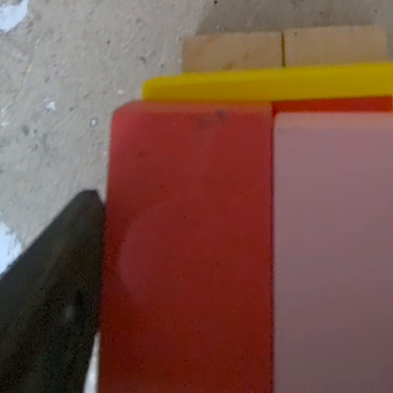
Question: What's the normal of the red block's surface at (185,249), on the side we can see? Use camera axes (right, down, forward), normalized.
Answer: x=-0.18, y=0.23, z=-0.96

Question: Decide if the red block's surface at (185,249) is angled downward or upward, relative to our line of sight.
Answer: Down.

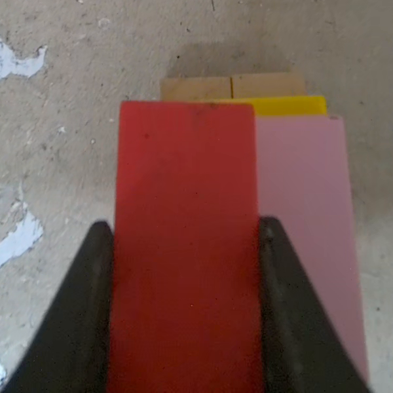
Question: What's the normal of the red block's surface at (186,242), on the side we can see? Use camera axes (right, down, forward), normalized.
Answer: x=0.03, y=0.03, z=-1.00

